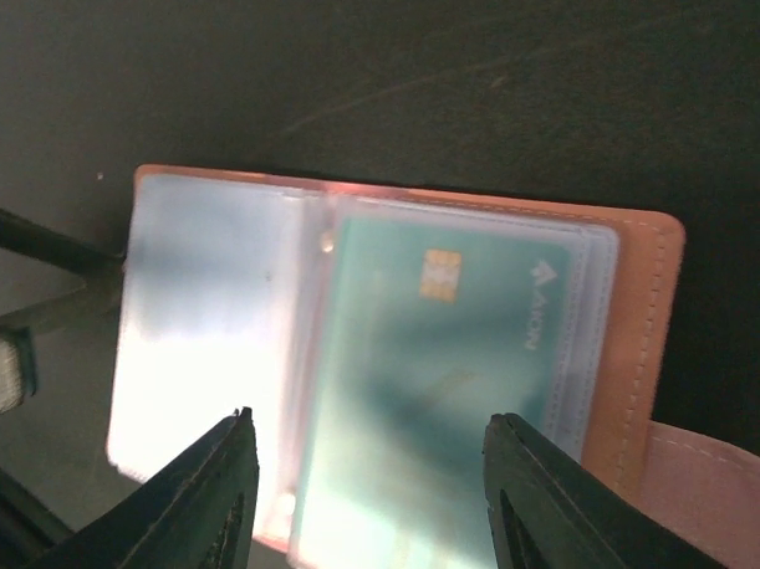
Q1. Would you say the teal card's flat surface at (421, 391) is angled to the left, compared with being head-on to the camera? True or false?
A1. True

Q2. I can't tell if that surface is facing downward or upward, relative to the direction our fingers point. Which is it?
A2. Upward

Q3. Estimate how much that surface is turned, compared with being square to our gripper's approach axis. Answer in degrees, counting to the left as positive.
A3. 28

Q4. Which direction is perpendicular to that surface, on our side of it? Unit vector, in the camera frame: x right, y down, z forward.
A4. [-0.41, -0.01, -0.91]

